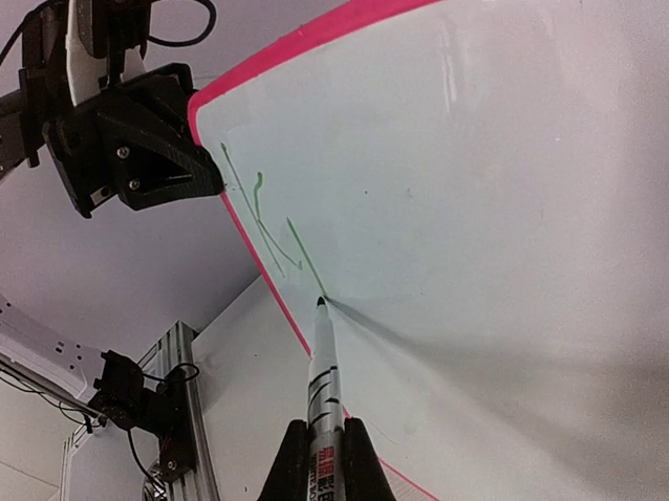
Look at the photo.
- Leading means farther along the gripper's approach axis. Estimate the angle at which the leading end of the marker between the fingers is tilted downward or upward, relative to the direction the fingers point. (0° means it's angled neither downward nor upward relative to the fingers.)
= 1 degree down
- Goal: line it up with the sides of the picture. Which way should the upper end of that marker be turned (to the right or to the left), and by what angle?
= turn it 1 degree right
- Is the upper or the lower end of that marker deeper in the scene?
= upper
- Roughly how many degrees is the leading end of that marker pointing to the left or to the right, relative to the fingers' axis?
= 1 degree left
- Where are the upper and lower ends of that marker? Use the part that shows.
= (324, 297) and (326, 500)
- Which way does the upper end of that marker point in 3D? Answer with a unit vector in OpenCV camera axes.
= x=-0.03, y=-0.43, z=0.90
